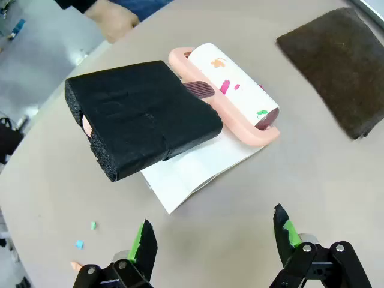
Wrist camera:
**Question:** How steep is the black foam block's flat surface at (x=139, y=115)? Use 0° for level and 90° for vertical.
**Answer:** 40 deg.

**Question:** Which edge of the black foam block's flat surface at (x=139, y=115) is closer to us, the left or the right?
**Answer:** The left edge.

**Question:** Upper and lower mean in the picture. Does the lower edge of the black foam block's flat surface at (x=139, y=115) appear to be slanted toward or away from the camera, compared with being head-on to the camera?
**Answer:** Toward the camera.

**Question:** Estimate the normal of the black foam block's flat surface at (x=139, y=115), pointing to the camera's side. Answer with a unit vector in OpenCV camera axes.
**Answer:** (0.35, -0.56, -0.75)

